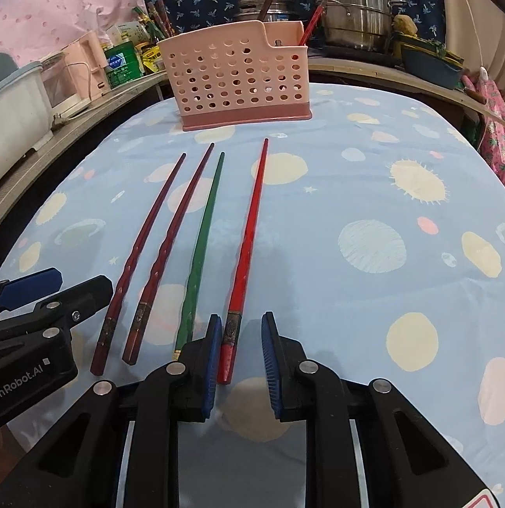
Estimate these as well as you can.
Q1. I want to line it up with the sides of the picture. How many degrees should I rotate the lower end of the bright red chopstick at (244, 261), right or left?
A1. turn it 10° right

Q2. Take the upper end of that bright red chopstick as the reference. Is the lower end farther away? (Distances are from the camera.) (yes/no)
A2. no

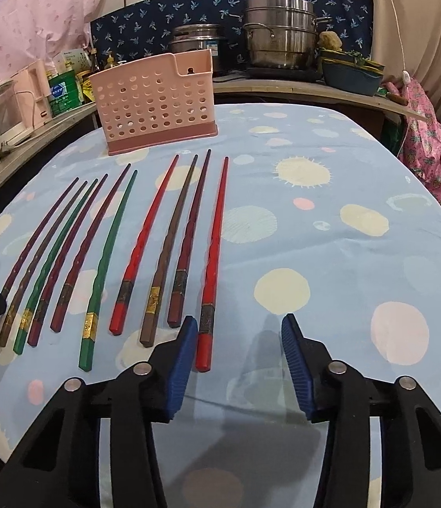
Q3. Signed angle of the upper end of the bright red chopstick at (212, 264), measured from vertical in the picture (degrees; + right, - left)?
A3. 6

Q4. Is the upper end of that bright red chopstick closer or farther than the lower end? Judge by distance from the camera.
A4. farther

